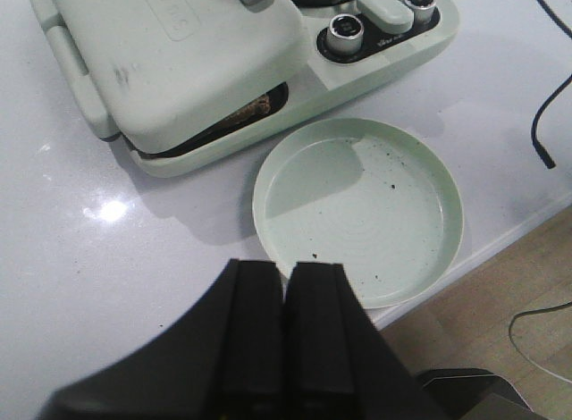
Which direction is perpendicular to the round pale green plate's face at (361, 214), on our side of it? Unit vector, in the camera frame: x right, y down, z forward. x=0.03, y=-0.41, z=-0.91
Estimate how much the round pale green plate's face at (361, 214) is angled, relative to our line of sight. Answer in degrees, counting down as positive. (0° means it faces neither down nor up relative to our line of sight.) -24
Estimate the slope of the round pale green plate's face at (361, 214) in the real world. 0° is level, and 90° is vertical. 1°
